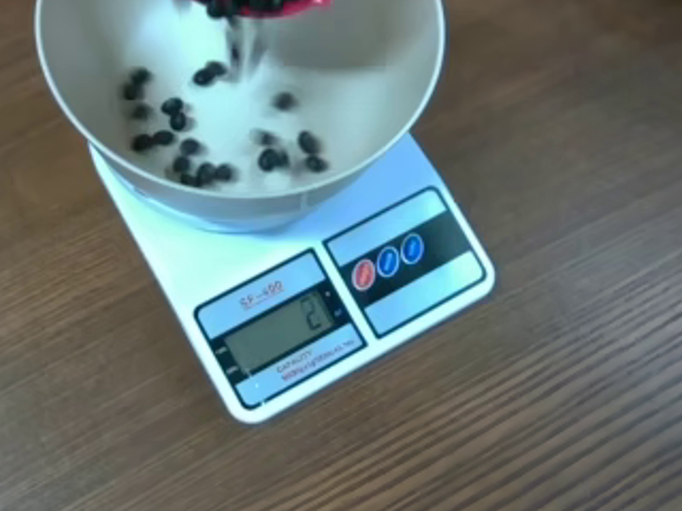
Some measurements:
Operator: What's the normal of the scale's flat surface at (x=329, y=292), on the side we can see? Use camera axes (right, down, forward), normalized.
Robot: (0.22, -0.25, -0.94)
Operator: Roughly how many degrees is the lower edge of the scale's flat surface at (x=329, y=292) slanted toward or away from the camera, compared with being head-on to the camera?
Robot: Toward the camera by 12 degrees.
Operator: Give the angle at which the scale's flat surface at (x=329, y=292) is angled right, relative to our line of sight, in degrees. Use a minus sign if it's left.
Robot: 12
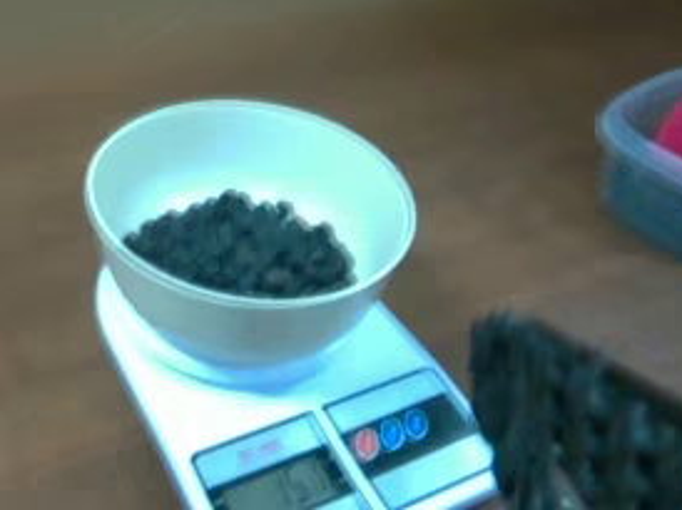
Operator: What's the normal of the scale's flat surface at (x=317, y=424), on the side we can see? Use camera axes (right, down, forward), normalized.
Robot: (0.23, -0.67, -0.70)
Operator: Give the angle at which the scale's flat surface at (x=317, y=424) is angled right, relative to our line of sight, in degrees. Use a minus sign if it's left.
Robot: 15
